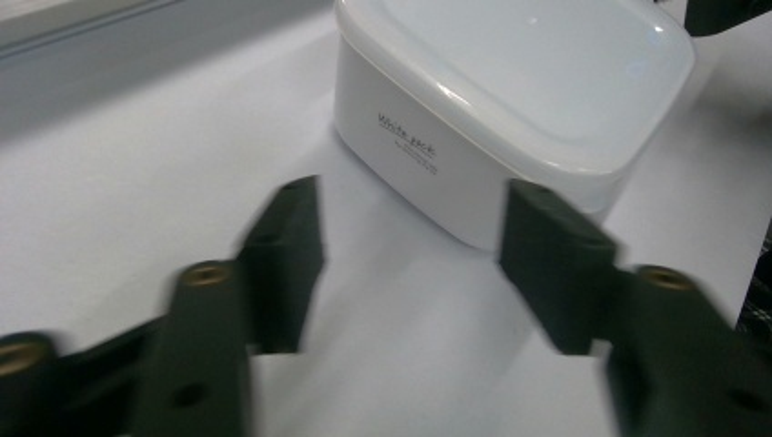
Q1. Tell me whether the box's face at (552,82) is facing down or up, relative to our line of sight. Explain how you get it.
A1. Normal (right, down, forward): [0.19, -0.50, -0.84]
Result: Up

